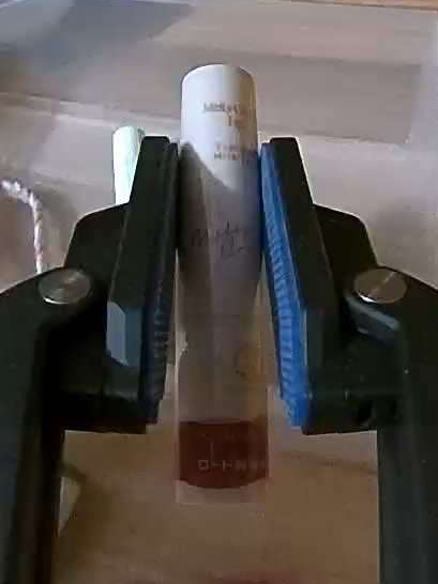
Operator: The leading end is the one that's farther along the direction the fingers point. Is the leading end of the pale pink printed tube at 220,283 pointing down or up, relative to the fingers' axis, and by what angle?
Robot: 39° up
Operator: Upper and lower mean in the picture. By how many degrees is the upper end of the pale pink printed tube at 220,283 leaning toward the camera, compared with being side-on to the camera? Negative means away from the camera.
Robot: -13
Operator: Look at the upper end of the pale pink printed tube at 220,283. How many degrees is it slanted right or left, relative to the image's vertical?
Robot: 1° left
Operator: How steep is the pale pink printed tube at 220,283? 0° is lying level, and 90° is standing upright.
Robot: 17°
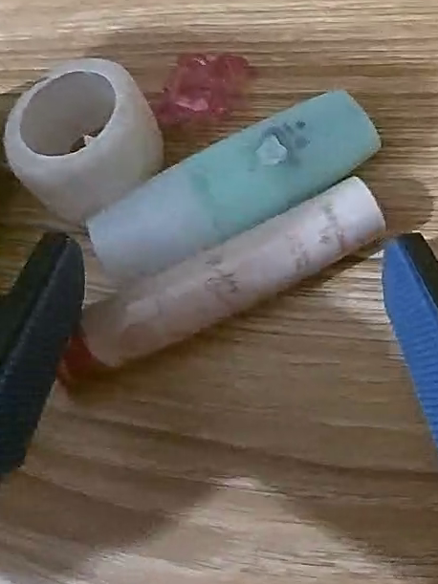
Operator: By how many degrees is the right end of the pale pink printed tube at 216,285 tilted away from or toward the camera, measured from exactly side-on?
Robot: 4° toward
